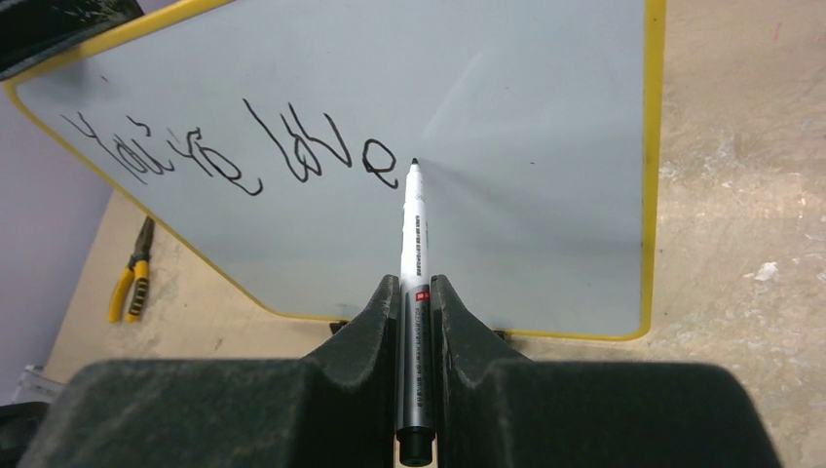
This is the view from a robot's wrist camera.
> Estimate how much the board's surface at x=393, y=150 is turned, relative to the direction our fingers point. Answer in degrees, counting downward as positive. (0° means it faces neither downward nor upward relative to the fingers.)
8
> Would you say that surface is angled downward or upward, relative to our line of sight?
Downward
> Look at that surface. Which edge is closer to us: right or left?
The right edge
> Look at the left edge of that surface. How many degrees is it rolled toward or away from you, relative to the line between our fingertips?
15° away from me
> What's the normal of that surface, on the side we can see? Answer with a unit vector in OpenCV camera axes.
(-0.27, 0.78, -0.57)
